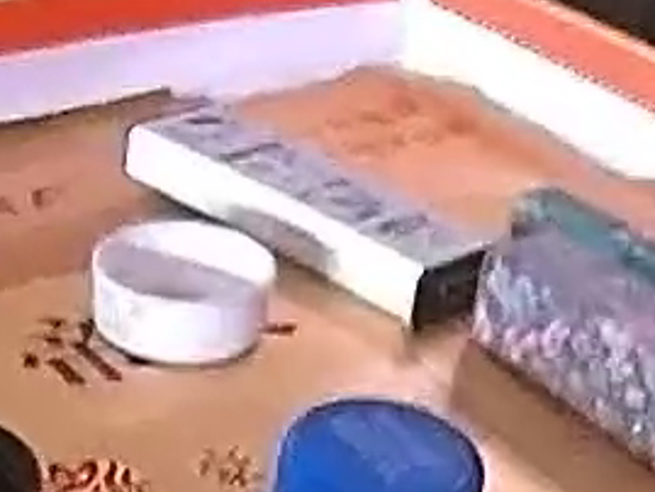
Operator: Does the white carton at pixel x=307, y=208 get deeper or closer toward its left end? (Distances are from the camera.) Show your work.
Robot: Ends: left x=138, y=118; right x=473, y=305
Axis, right to left (right, down, forward): [-0.71, -0.42, 0.57]
Result: Deeper
